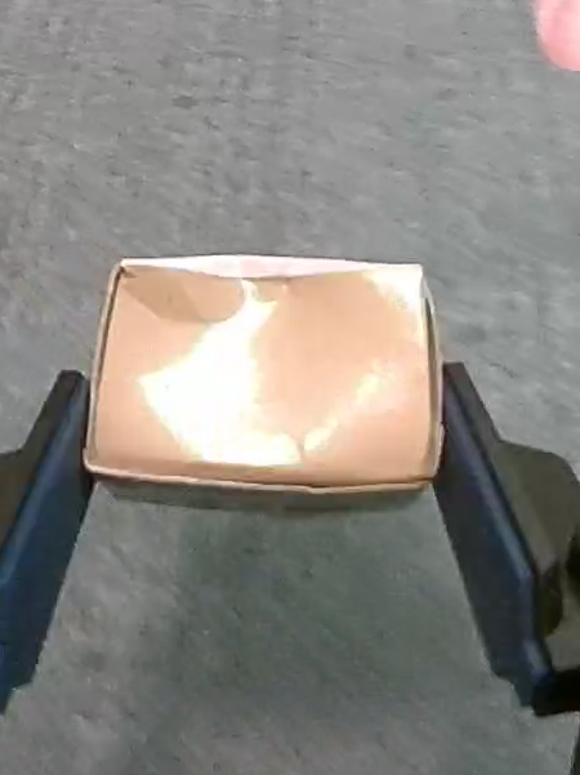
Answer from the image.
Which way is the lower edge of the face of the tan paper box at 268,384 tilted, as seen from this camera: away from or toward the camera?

toward

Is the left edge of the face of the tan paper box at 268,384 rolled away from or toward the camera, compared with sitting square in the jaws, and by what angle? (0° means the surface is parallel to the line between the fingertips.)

4° away

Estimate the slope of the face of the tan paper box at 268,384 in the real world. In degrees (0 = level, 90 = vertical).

5°

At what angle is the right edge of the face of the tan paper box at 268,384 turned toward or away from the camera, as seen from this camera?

3° toward

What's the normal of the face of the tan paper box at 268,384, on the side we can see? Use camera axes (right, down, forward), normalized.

(-0.03, -0.39, -0.92)

